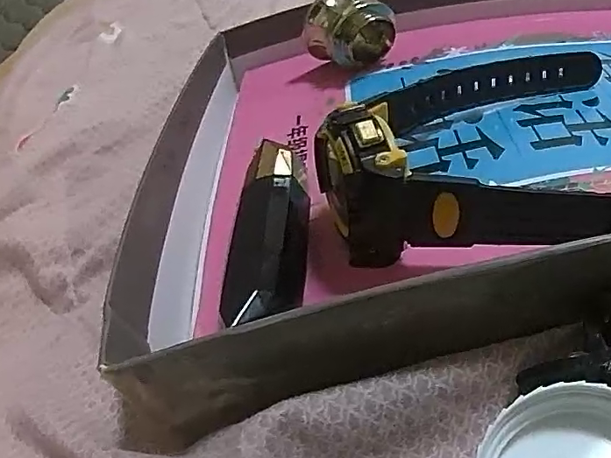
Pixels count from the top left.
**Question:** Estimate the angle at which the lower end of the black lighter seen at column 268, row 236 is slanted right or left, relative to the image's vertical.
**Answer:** left by 8 degrees

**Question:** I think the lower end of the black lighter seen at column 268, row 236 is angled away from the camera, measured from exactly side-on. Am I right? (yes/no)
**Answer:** no

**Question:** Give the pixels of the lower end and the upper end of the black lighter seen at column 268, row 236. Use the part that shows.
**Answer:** column 259, row 330 and column 284, row 142

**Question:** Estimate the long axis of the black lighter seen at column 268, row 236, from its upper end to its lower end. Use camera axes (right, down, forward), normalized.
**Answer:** (-0.03, 0.68, -0.73)

